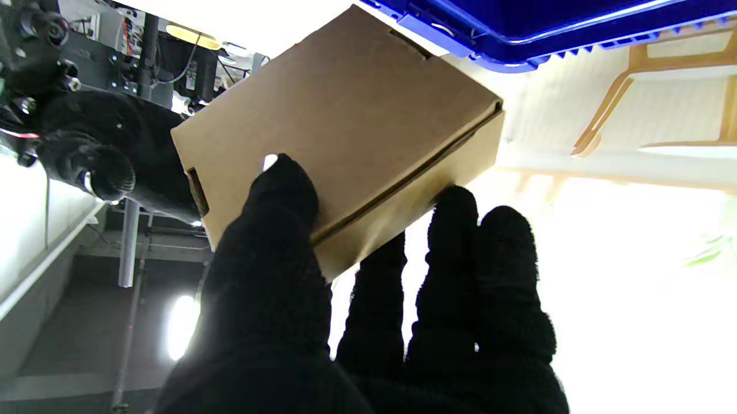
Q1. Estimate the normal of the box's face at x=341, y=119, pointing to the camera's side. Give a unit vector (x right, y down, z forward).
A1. x=-0.27, y=-0.47, z=-0.84

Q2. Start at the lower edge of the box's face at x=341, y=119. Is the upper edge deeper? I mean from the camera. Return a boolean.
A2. true

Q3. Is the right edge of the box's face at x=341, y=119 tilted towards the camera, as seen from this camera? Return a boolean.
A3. true

